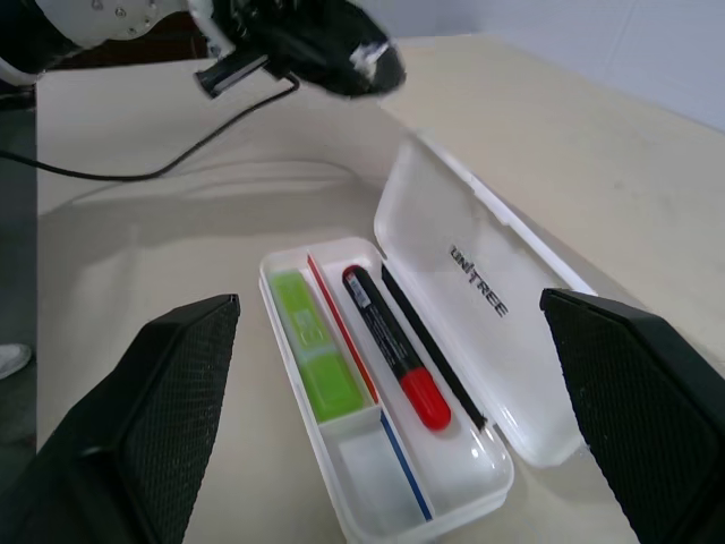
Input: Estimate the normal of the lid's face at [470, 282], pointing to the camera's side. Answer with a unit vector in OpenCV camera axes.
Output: (-0.89, 0.08, -0.44)
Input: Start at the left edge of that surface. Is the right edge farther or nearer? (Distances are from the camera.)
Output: Nearer
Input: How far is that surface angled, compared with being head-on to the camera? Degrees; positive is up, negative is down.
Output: -9
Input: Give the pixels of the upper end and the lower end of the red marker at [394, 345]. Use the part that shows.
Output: [347, 268] and [444, 428]
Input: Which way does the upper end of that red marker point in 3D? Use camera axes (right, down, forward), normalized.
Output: (-0.40, -0.64, 0.66)
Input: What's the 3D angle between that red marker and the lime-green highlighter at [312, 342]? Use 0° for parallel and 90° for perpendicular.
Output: 3°
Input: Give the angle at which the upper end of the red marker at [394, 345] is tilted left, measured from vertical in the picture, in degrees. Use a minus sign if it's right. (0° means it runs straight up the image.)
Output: 31
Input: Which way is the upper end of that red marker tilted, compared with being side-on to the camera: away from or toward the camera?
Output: Away from the camera
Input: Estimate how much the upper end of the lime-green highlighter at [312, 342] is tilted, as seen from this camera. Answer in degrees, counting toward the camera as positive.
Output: -40
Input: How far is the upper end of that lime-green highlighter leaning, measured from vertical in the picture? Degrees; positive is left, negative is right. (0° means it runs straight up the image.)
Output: 23
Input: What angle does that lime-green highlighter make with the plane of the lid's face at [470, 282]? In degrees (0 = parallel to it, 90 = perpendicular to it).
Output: 1°
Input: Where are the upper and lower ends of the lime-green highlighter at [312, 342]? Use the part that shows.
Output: [282, 271] and [343, 416]
